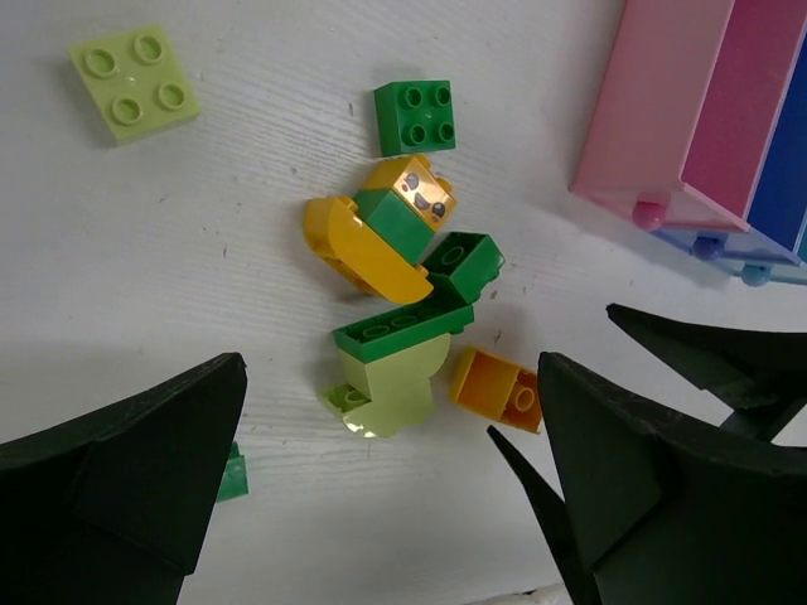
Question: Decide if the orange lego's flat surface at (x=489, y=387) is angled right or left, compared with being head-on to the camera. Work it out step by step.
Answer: Normal (right, down, forward): [-0.67, -0.20, -0.71]
Result: Left.

